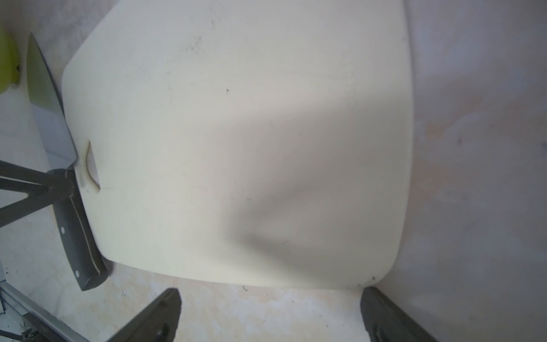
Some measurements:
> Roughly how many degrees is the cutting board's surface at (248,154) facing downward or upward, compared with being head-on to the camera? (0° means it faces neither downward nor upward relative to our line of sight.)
5 degrees downward
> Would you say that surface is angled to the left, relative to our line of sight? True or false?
true
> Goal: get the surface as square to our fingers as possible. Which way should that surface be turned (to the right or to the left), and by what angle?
turn it 26 degrees to the right
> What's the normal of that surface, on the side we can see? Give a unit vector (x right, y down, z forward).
(-0.41, 0.14, -0.90)
